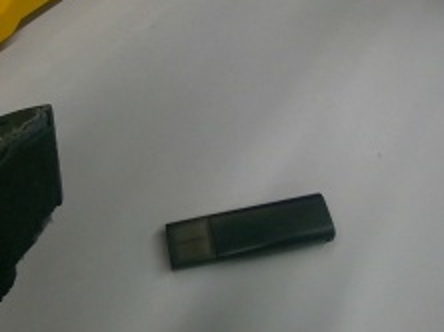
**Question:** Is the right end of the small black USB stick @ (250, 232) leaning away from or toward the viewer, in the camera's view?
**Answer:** away from the viewer

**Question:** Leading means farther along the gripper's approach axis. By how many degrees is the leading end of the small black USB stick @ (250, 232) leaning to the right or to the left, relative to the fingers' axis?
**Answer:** 75° to the right

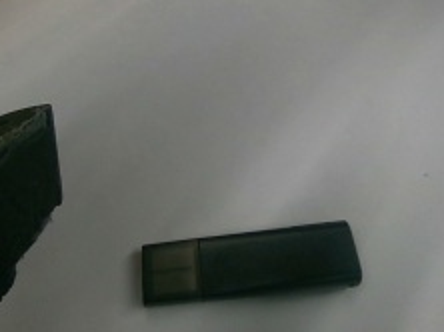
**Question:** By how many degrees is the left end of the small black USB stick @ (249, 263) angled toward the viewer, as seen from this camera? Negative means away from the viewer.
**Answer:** 9

